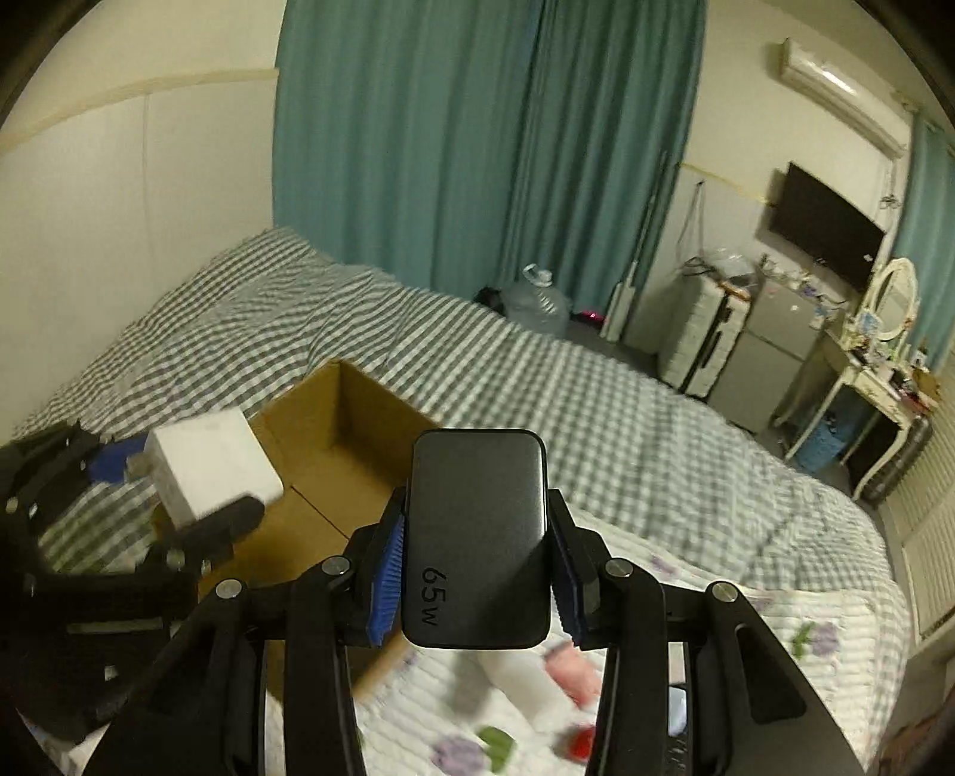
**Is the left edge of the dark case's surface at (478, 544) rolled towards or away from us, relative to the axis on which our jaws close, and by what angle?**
away by 3°

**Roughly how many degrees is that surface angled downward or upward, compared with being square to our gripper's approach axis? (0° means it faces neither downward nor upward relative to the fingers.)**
up by 38°

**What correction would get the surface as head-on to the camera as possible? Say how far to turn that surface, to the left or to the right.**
turn it right by 3°

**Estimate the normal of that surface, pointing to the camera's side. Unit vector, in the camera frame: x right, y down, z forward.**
[-0.05, -0.42, -0.91]

